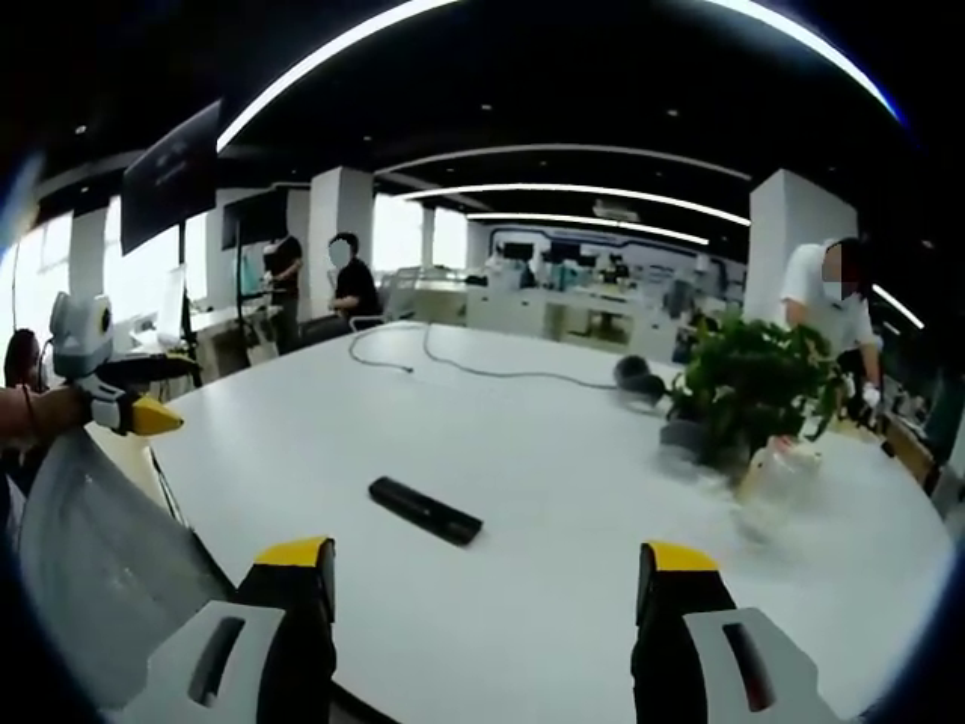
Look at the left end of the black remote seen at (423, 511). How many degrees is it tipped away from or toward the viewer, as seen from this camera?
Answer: away from the viewer by 29 deg
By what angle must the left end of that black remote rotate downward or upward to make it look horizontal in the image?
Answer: turn it downward by 27 deg
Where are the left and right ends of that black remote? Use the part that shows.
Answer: (371, 483) and (477, 537)
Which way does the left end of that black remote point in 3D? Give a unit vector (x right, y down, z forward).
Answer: [-0.87, -0.19, 0.45]
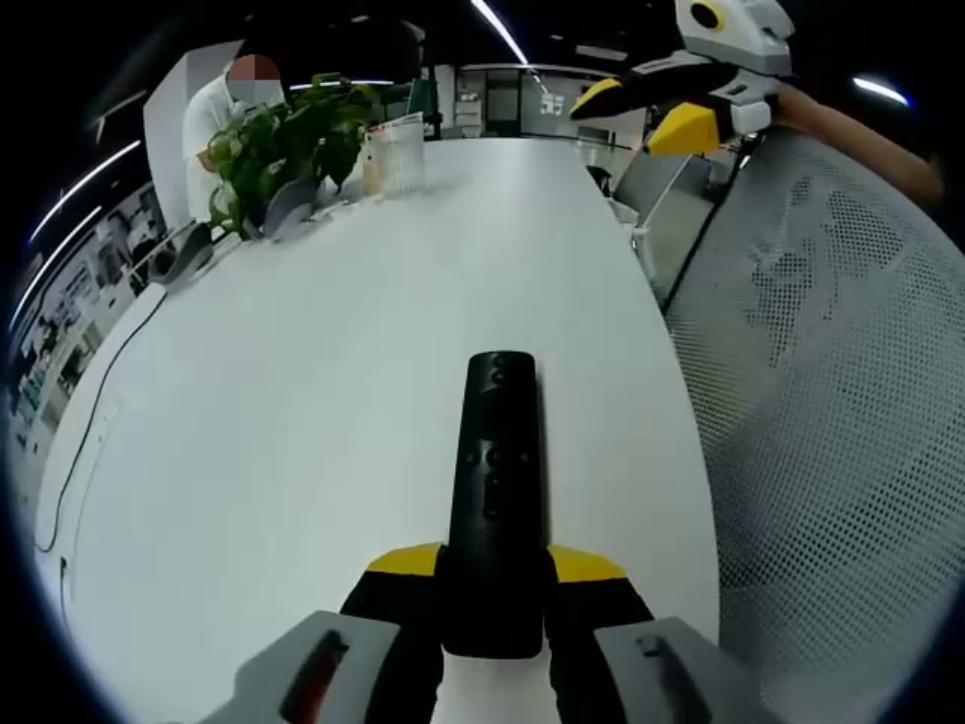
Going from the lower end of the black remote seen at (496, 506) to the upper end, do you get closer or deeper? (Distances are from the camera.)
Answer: deeper
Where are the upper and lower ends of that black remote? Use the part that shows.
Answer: (502, 351) and (490, 658)
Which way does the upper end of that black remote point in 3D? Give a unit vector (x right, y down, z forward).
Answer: [0.07, -0.76, 0.65]
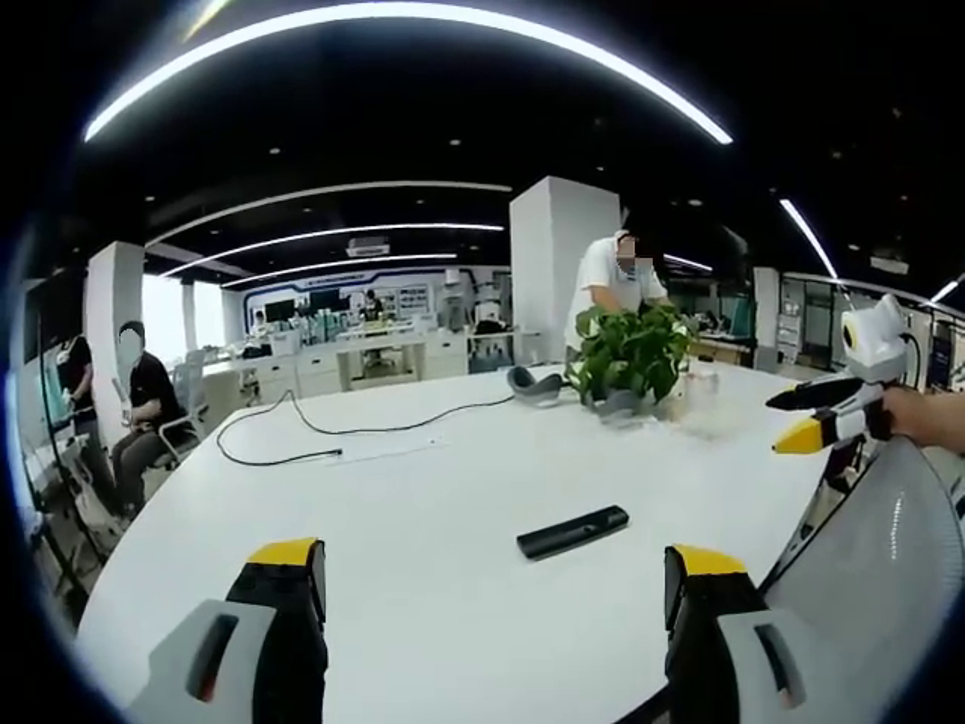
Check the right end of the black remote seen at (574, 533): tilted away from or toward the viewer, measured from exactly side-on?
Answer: away from the viewer
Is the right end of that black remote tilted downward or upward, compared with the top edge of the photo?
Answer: upward
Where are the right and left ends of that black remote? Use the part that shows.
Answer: (627, 512) and (519, 550)
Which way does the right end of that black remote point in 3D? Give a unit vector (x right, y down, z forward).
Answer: [0.96, -0.10, 0.26]
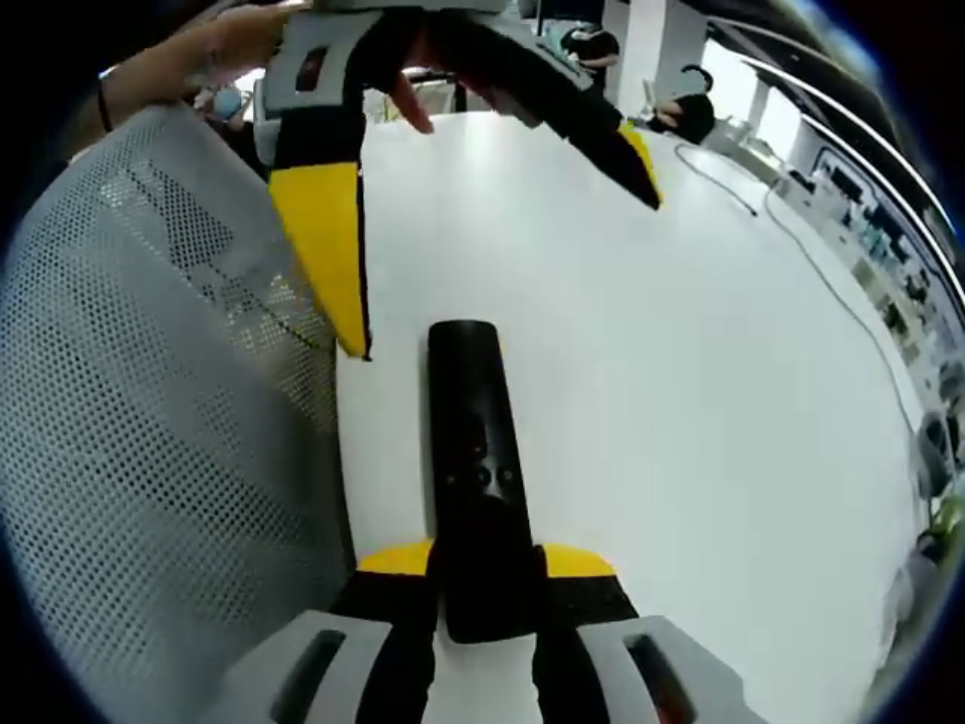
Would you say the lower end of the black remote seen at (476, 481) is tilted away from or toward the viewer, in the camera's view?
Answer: toward the viewer
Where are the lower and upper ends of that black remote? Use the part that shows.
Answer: (494, 640) and (460, 320)
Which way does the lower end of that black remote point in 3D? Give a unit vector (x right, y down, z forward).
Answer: [0.11, 0.83, -0.54]
